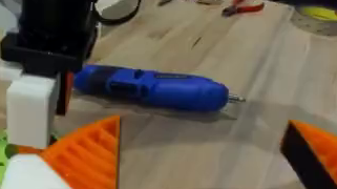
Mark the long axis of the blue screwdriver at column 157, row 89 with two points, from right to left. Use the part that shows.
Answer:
column 244, row 103 and column 74, row 76
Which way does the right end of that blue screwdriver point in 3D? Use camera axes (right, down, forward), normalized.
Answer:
(0.99, 0.16, -0.04)
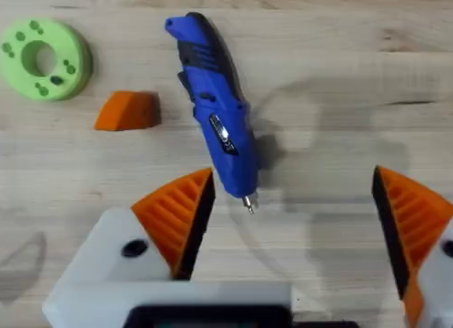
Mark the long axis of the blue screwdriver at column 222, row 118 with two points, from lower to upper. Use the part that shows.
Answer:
column 254, row 213 and column 188, row 13
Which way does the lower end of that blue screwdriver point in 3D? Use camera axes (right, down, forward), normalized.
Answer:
(0.31, 0.95, 0.04)
